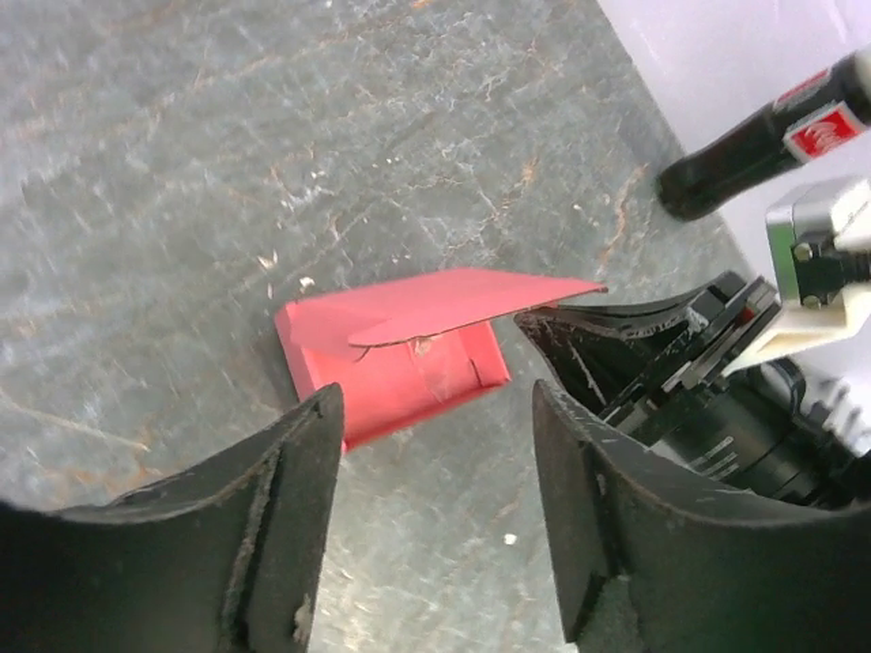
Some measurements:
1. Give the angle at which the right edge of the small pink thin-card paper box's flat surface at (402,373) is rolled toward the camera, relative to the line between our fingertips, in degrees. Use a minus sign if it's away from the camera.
-32
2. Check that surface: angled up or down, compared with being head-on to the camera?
up
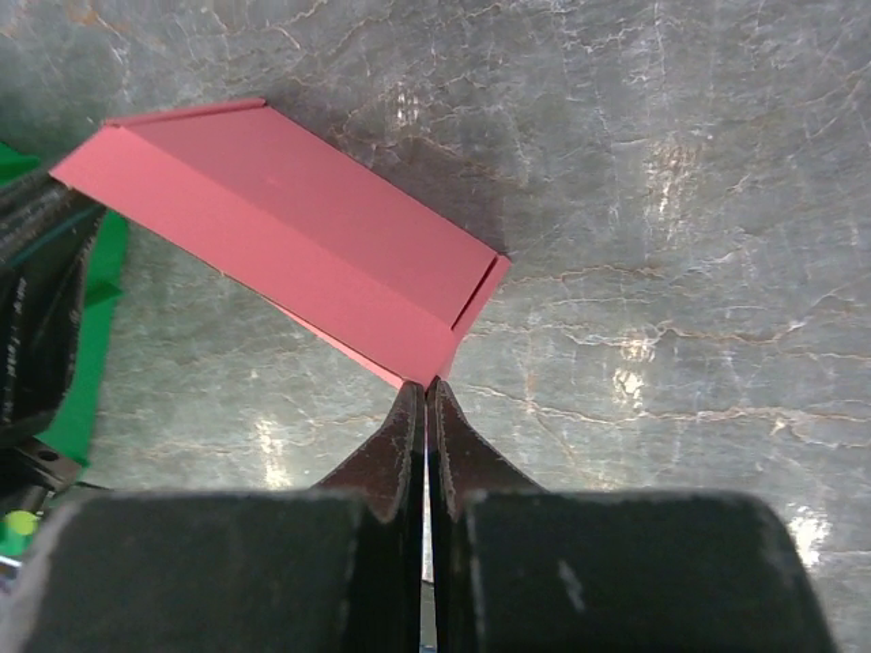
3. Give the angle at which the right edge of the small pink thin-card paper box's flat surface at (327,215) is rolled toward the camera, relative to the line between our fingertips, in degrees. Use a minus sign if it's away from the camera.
-27
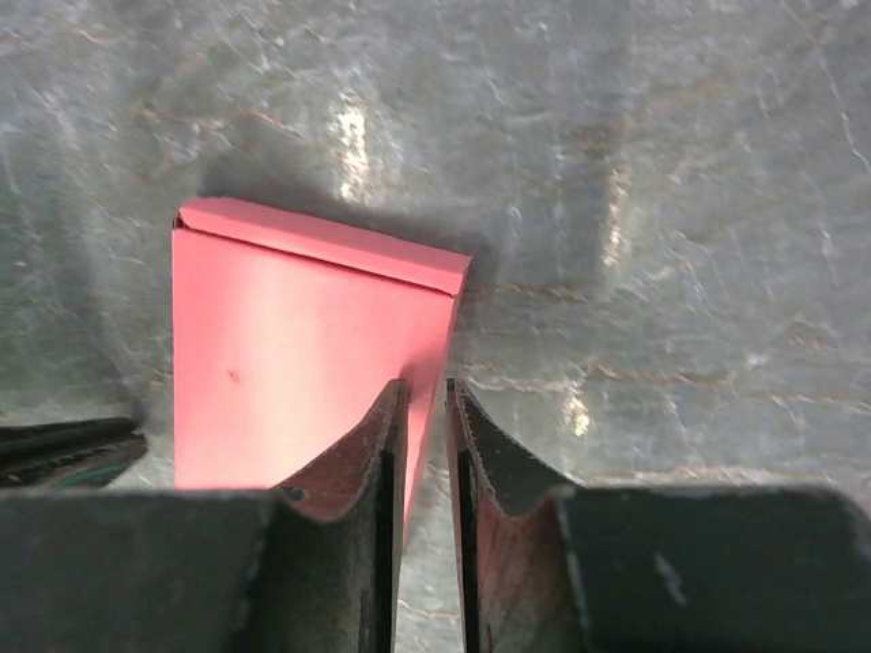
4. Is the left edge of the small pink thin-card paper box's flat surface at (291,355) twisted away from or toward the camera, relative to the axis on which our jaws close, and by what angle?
away by 12°
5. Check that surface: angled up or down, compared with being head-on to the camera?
down
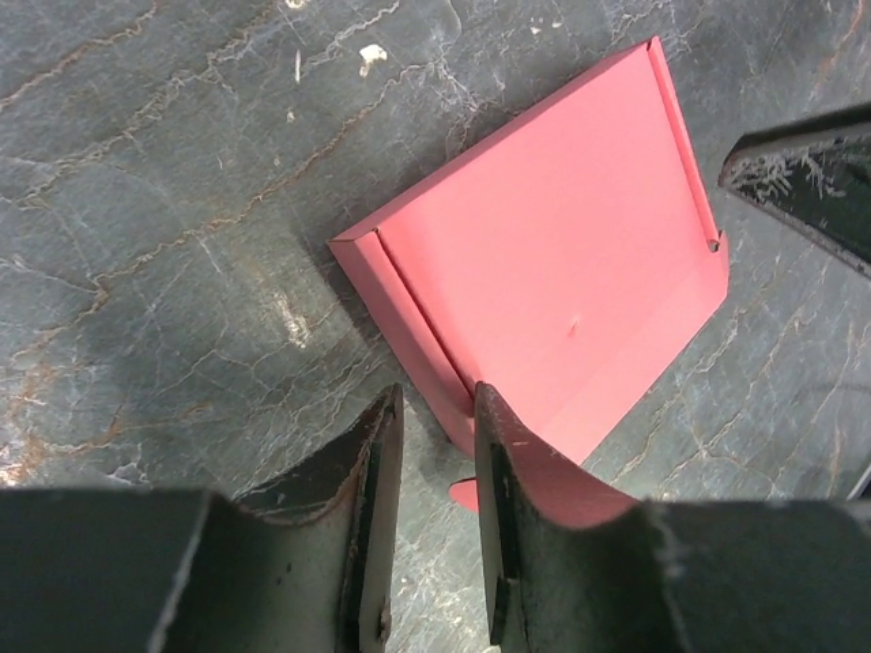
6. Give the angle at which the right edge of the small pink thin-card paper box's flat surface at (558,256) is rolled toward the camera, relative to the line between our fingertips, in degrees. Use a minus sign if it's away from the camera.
-32
